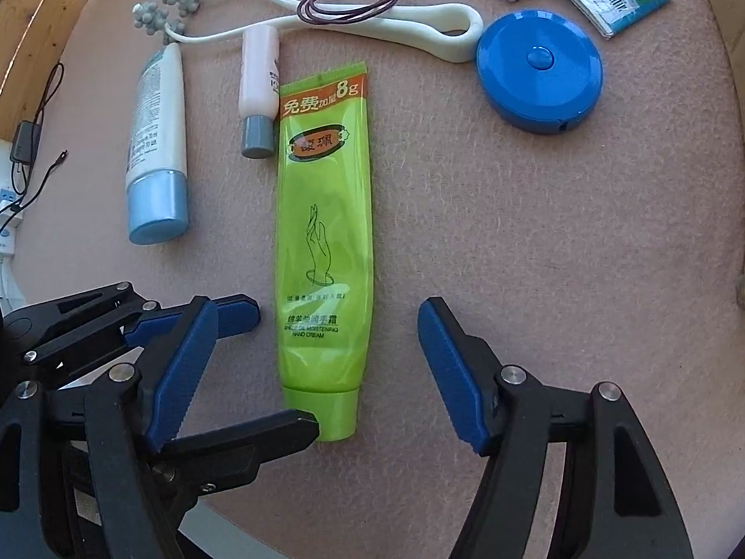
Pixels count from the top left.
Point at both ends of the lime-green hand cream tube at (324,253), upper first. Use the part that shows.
(322,63) and (323,442)

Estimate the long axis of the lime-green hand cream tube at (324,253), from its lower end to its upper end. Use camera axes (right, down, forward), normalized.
(-0.03, -0.99, 0.10)

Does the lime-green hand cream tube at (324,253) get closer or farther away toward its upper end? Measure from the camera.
farther away

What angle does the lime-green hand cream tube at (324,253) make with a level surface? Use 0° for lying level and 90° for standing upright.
4 degrees

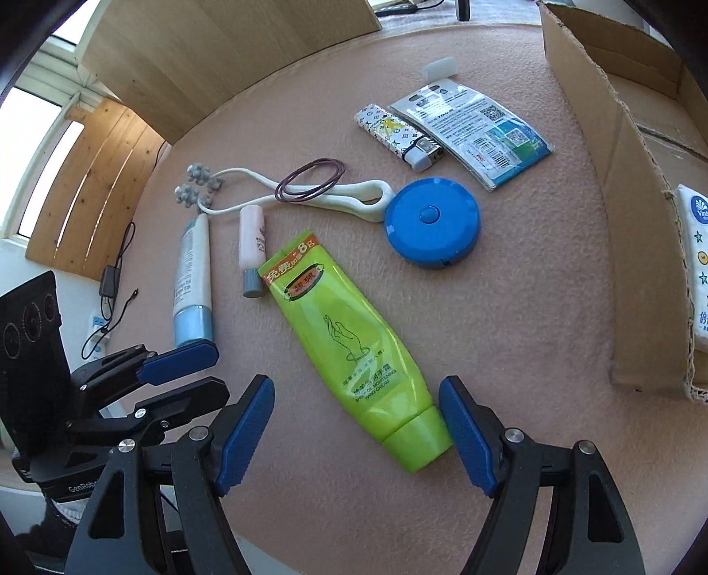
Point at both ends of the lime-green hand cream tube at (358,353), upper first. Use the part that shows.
(285,244) and (434,459)

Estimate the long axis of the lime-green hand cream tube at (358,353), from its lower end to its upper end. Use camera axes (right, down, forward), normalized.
(-0.53, -0.69, 0.50)

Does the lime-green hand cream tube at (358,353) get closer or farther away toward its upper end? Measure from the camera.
farther away

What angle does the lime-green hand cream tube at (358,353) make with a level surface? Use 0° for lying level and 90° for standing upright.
0 degrees

